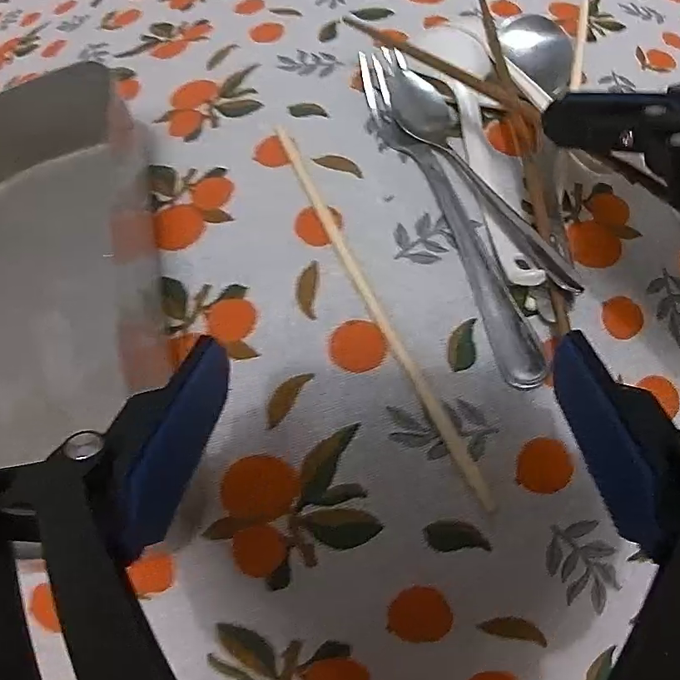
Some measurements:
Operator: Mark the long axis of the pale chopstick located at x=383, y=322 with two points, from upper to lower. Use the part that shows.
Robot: x=277, y=128 and x=495, y=510
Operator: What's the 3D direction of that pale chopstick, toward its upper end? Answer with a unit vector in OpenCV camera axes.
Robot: x=-0.42, y=-0.83, z=0.35
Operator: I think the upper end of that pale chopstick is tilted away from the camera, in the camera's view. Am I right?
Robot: yep
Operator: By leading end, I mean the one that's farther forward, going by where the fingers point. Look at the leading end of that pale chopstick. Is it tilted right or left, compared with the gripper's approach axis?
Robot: left
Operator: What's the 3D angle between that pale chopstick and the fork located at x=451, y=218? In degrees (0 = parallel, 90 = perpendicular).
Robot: 5°
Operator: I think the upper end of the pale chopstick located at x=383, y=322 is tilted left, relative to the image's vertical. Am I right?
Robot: yep
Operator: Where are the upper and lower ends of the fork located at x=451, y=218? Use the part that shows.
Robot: x=354, y=56 and x=543, y=382
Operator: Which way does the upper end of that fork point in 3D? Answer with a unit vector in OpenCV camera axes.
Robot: x=-0.34, y=-0.87, z=0.35
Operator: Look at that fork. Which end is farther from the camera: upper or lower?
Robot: upper
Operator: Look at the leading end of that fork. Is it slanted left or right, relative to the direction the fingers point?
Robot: left
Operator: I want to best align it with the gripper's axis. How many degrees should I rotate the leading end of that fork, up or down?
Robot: turn it down by 39°
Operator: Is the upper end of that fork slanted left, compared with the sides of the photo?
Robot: yep
